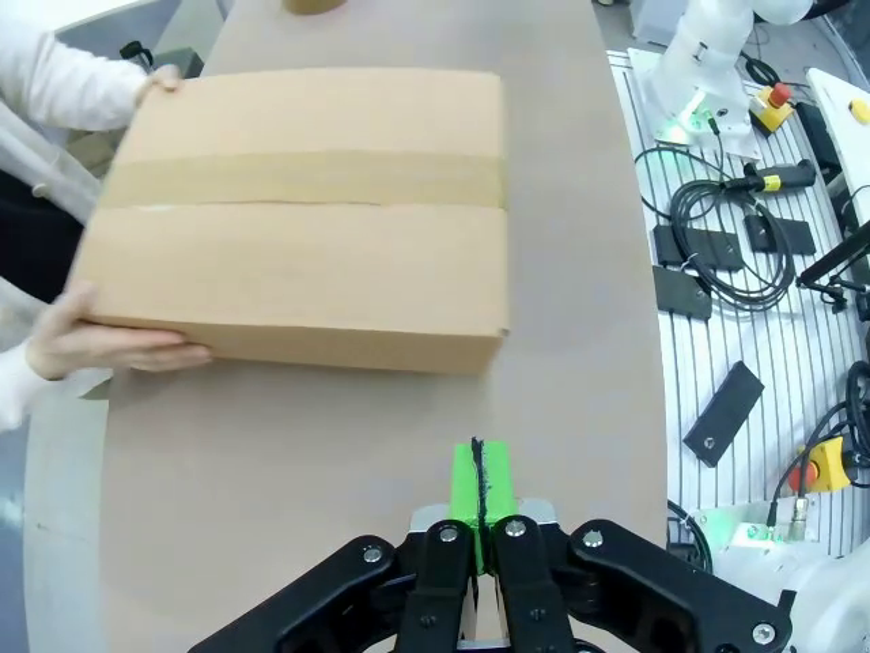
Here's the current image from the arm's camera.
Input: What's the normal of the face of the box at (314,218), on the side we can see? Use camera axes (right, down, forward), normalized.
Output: [0.03, -0.32, -0.95]
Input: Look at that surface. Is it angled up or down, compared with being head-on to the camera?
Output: up
